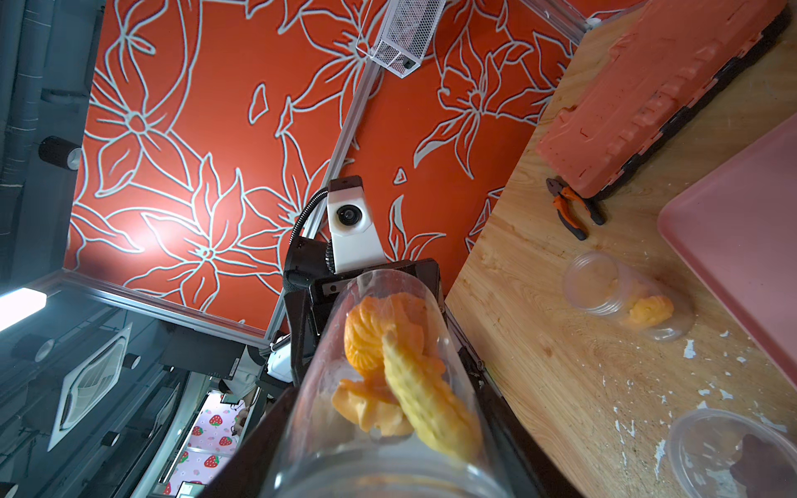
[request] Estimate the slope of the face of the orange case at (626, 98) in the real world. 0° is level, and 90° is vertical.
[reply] 1 degree
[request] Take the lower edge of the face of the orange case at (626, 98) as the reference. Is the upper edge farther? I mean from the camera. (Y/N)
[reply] Y
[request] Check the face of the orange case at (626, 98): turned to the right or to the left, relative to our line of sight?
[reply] To the left
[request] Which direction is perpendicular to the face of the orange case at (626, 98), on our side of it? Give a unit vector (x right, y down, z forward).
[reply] (-0.88, -0.35, -0.32)
